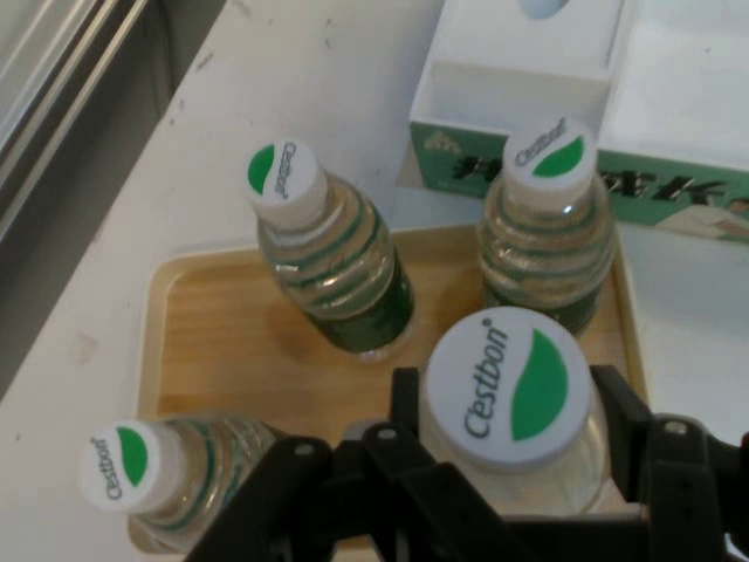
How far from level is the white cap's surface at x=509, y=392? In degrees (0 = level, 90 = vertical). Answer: 17°.
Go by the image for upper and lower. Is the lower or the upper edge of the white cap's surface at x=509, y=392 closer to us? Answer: The lower edge.
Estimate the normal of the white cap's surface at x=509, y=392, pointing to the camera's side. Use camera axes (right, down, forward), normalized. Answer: [-0.16, -0.61, -0.78]
